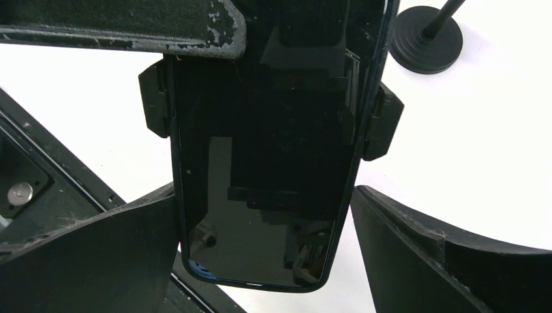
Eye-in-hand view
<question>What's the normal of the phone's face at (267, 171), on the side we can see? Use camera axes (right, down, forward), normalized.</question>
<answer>[-0.05, 0.44, -0.89]</answer>
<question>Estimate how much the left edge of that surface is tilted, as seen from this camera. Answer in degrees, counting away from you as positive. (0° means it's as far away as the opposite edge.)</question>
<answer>5</answer>
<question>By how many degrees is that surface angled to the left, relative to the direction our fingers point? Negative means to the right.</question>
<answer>4</answer>
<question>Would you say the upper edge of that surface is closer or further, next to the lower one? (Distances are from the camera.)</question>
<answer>closer</answer>
